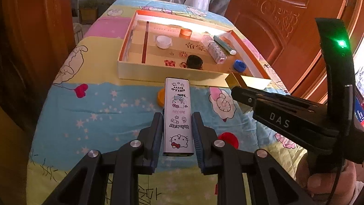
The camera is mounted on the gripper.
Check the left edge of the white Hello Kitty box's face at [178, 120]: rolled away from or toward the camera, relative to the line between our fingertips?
toward
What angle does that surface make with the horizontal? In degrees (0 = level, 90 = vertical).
7 degrees
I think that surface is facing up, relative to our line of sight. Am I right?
yep
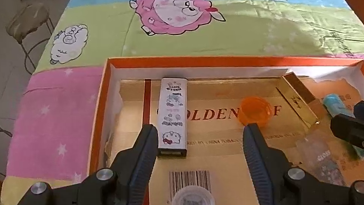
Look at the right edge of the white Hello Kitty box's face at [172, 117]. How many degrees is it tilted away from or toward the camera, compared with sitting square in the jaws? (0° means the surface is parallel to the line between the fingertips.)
away by 3 degrees
